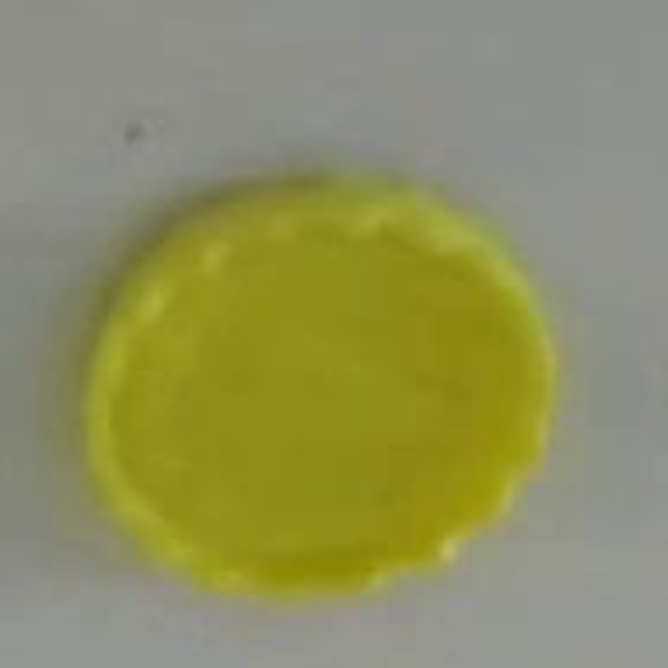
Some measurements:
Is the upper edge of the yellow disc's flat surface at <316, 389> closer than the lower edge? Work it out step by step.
Normal (right, down, forward): x=0.18, y=0.51, z=-0.84
Result: yes

